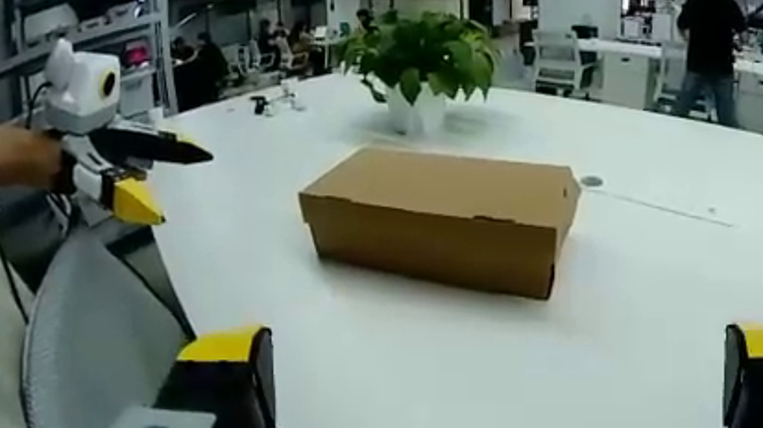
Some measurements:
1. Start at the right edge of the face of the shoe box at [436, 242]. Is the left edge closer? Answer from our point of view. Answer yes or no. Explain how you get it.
Normal (right, down, forward): (-0.48, 0.50, -0.73)
Result: No
